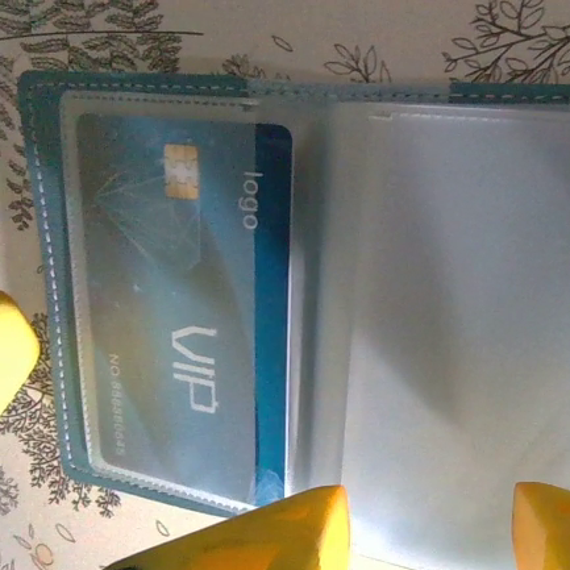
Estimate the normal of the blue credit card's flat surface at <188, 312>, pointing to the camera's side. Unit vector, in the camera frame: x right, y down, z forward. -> [-0.56, 0.16, -0.81]
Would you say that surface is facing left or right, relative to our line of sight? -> left
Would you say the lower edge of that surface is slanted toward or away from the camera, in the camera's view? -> away from the camera
